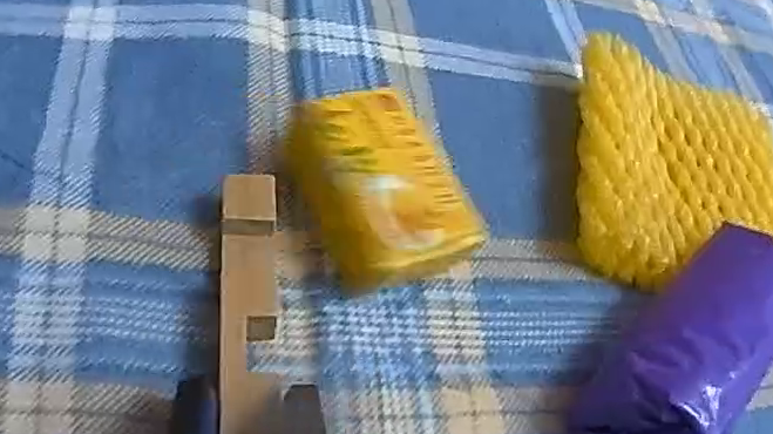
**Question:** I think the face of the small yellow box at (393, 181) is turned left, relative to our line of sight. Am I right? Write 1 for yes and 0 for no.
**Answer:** 0

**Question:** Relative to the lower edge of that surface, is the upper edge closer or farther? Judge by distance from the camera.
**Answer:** farther

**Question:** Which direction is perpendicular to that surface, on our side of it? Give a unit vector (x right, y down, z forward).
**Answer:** [0.30, -0.53, -0.79]

